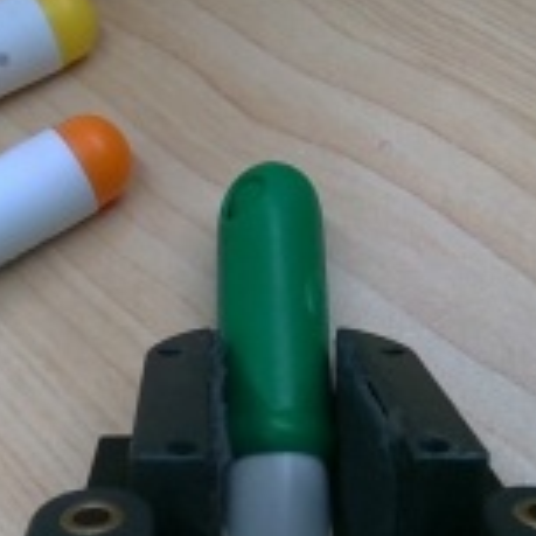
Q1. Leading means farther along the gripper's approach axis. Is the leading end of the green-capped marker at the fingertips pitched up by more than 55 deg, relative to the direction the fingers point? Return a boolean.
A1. false

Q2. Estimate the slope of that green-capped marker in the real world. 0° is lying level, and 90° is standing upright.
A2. 1 deg

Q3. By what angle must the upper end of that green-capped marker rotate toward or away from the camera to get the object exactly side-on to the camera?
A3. turn it toward the camera by 28 deg

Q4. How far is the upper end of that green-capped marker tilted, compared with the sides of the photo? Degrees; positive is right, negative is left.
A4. -2

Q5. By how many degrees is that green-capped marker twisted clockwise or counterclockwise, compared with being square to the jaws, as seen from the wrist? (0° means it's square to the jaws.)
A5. 0 deg

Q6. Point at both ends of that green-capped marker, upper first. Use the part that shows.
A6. [269, 162] and [279, 458]

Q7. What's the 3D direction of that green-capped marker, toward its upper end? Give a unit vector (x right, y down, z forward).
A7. [-0.03, -0.86, 0.51]

